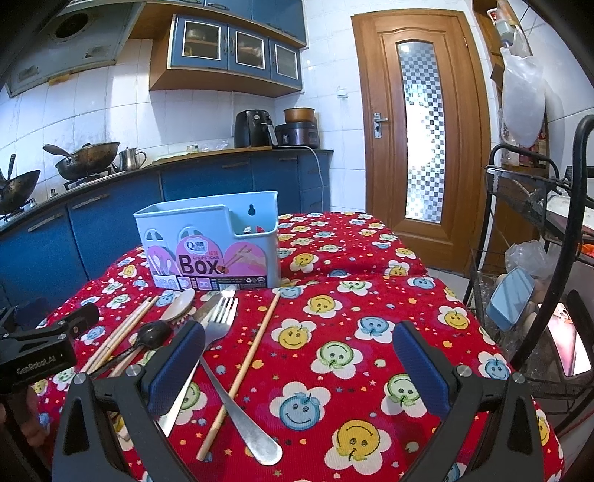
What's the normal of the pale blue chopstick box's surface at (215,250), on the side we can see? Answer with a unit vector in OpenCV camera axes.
x=0.04, y=0.37, z=-0.93
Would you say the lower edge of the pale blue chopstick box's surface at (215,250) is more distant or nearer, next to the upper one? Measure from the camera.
more distant
